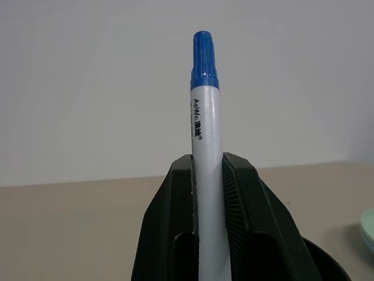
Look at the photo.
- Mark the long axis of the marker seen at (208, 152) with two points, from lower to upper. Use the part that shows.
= (213, 280) and (202, 31)
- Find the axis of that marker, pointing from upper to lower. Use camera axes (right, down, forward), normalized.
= [0.02, 0.95, -0.30]
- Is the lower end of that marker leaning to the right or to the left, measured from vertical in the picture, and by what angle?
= right by 3°
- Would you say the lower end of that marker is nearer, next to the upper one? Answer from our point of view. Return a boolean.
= true
